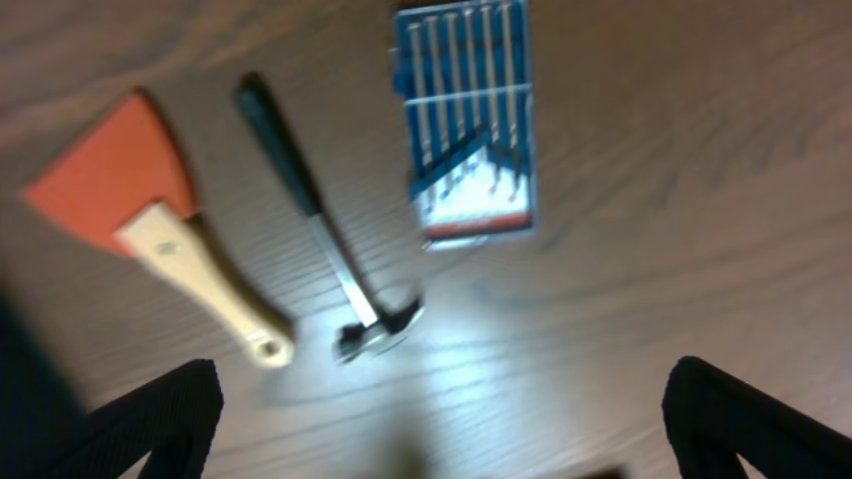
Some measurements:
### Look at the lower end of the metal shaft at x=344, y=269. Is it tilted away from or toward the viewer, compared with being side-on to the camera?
away from the viewer

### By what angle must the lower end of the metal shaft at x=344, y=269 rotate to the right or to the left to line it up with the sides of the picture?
turn it to the left by 28 degrees

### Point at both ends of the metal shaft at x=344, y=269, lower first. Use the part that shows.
x=373, y=323 and x=315, y=215

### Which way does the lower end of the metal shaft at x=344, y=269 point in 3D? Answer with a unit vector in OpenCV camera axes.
[0.40, 0.87, 0.28]

